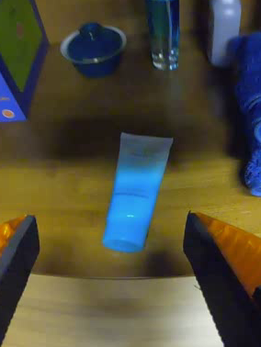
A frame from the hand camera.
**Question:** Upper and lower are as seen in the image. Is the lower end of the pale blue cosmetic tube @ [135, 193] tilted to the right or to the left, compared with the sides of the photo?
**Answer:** To the left.

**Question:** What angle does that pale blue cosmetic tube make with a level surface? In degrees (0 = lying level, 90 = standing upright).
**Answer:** 7°.

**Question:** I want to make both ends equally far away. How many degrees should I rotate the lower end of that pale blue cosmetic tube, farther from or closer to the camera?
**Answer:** Turn it 30° farther from the camera.

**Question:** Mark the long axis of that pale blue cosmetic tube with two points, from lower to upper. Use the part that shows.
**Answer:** [123, 251] and [146, 134]

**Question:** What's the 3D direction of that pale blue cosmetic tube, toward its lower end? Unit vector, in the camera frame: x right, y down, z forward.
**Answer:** [-0.15, 0.83, -0.53]

